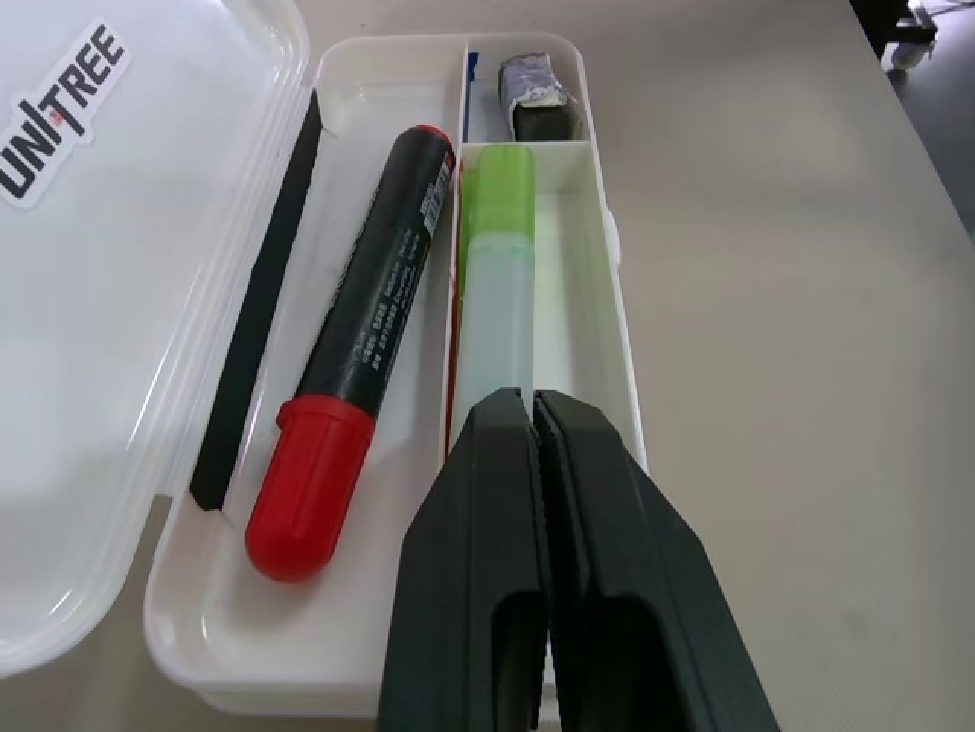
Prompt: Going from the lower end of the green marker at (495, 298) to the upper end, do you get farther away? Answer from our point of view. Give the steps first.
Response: Ends: upper (506, 146); lower (484, 443)
Axis, lower to upper (right, down, forward): x=0.07, y=-0.83, z=0.56
Result: yes

